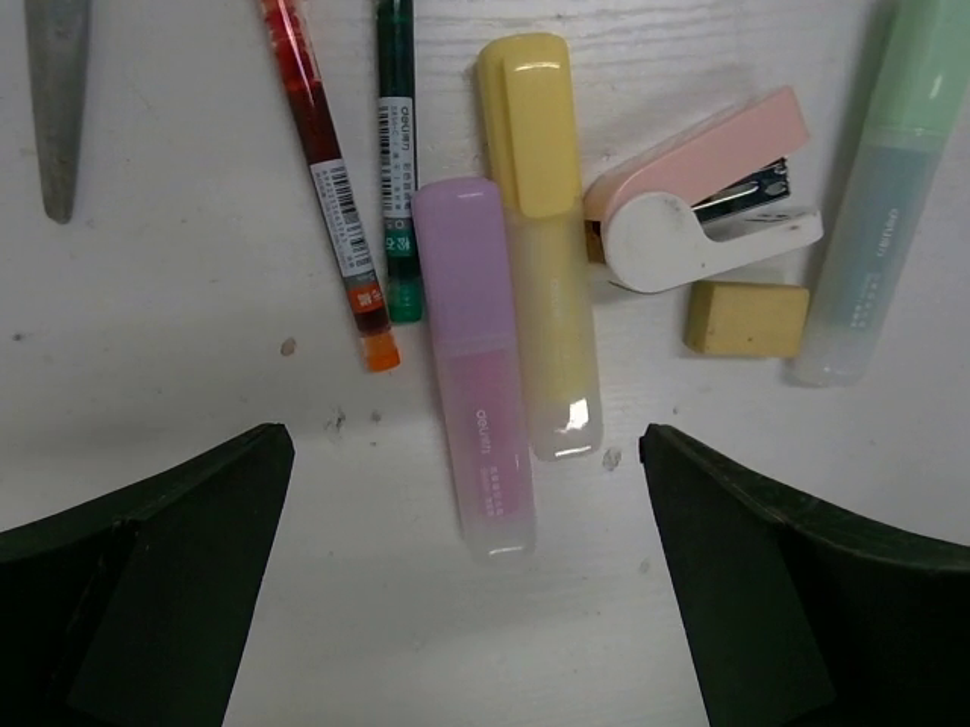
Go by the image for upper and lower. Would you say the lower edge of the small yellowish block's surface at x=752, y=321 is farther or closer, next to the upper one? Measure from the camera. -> Farther
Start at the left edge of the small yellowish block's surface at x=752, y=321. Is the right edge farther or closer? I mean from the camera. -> Farther
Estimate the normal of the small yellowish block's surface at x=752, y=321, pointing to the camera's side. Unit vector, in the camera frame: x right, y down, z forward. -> [0.14, 0.28, -0.95]
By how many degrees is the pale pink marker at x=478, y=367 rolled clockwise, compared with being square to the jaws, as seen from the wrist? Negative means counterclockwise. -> -6
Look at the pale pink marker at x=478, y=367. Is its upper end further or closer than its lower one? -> Closer
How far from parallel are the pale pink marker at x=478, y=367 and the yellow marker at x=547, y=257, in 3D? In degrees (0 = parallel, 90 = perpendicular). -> 3°
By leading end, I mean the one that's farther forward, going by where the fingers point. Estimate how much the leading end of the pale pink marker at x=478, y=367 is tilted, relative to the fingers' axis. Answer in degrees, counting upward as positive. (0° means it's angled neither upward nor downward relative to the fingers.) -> 60
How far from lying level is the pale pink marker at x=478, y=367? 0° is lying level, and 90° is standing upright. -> 3°
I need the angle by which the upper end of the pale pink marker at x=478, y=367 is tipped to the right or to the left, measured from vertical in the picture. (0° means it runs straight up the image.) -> 6° left
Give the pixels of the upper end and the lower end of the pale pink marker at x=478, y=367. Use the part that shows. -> x=457, y=178 and x=499, y=554
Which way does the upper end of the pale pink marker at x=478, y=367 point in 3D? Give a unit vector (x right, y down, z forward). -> [-0.10, -0.94, -0.34]
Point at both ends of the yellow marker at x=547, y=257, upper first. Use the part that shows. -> x=521, y=34 and x=570, y=456
